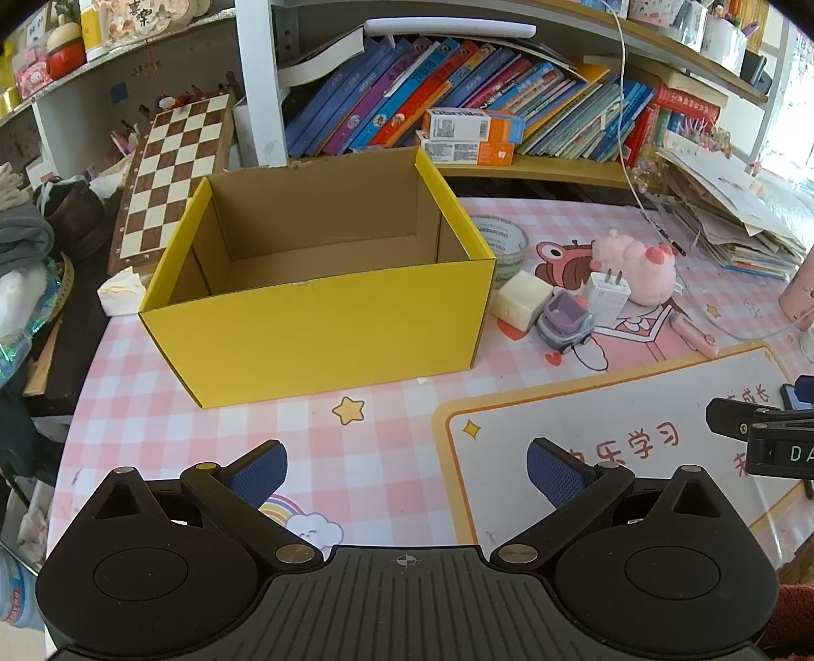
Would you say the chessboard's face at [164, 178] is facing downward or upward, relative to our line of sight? up
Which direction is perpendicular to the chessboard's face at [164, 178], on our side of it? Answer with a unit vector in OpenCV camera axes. (0.08, -0.23, -0.97)
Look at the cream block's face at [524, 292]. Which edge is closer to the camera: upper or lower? lower
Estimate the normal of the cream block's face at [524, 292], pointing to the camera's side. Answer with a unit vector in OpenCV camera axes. (0.01, -0.67, -0.74)
